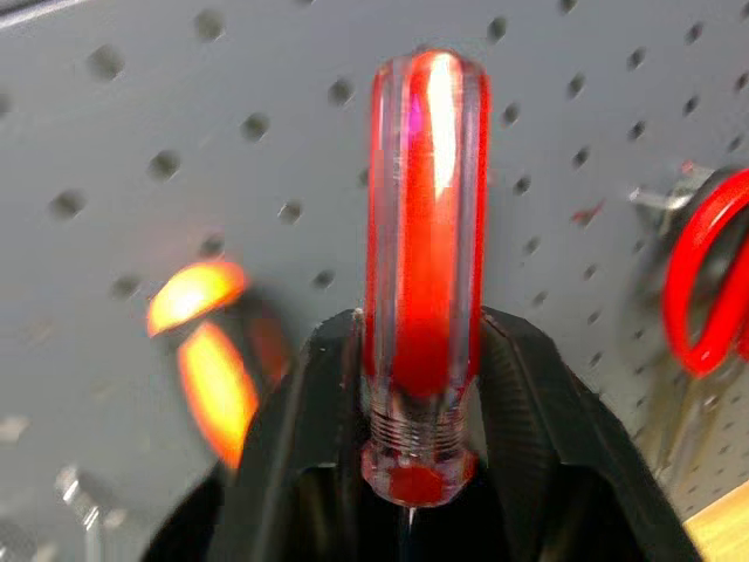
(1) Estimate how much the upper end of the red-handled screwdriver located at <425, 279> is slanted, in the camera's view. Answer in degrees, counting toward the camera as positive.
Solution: 6
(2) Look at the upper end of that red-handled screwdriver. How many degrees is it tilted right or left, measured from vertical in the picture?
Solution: 2 degrees right
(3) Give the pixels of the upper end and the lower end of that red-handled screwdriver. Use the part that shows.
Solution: <433, 49> and <415, 507>
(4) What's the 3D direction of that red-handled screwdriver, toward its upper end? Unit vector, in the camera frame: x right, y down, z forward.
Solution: [0.03, -1.00, -0.09]
